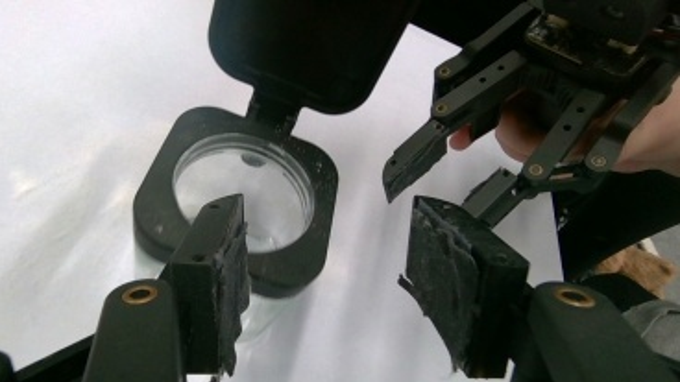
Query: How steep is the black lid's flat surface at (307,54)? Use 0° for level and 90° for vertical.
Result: 75°
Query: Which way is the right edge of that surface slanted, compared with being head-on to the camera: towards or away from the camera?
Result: towards the camera
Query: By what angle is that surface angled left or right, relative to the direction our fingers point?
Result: left by 11°
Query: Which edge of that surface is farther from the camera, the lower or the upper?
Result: the lower edge
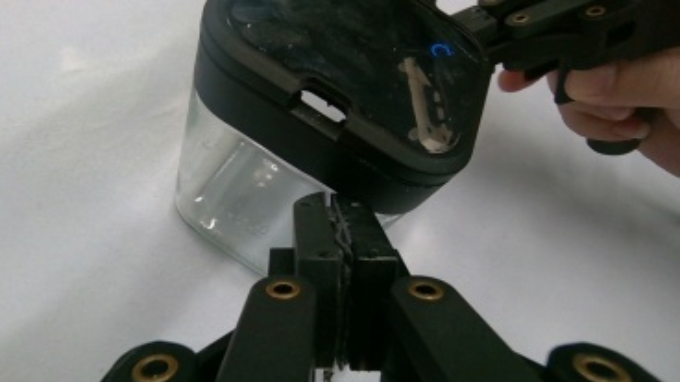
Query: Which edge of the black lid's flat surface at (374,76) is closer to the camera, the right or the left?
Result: the left edge
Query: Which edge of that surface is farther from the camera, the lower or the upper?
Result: the upper edge
